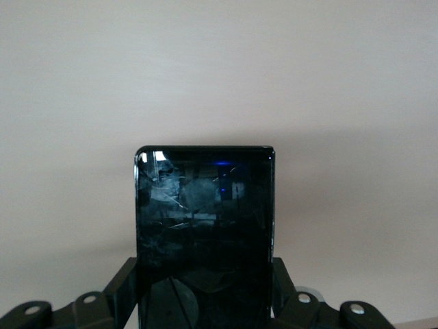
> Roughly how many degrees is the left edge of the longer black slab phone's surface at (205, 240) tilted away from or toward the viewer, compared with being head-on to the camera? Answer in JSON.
{"direction": "away", "degrees": 4}
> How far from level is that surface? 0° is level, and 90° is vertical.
11 degrees
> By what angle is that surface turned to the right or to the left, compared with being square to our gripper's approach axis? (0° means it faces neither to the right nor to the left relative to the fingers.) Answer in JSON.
{"direction": "none", "degrees": 0}
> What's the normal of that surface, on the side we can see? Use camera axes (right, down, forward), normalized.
[-0.01, 0.05, -1.00]
